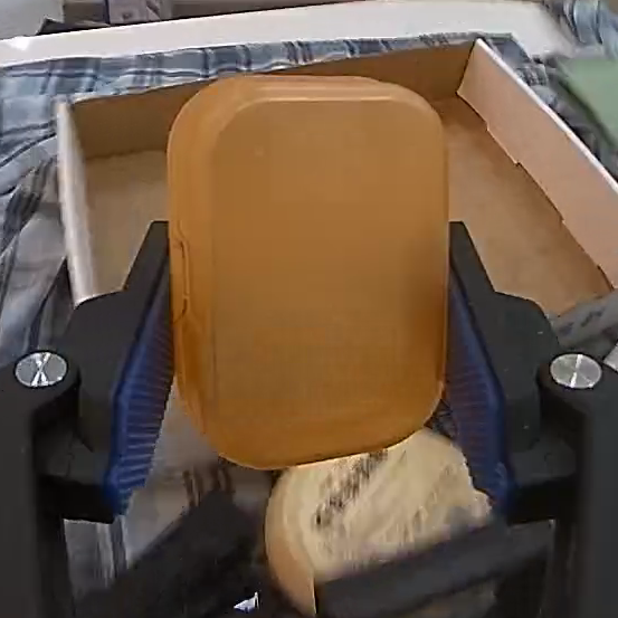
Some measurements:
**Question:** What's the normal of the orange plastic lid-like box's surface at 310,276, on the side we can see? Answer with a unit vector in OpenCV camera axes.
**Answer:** x=0.19, y=0.24, z=-0.95

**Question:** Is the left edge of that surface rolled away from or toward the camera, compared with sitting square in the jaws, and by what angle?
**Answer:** Toward the camera by 10°.

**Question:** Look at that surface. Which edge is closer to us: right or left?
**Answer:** The left edge.

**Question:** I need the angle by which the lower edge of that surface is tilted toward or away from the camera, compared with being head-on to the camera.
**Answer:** Away from the camera by 12°.

